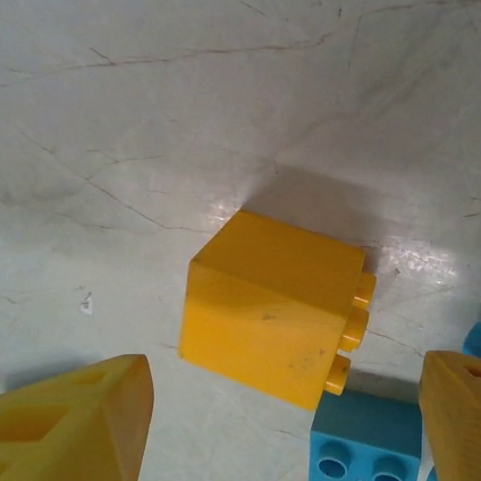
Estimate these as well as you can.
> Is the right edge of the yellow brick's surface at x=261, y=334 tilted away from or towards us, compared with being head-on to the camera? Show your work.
Normal (right, down, forward): x=-0.37, y=0.44, z=-0.82
Result: towards us
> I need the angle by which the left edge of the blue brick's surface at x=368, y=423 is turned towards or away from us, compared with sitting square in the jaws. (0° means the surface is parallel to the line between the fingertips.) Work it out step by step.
Normal (right, down, forward): x=-0.07, y=-0.86, z=-0.50
Line between the fingertips: x=1.00, y=-0.01, z=-0.09
Result: away from us by 1 degree
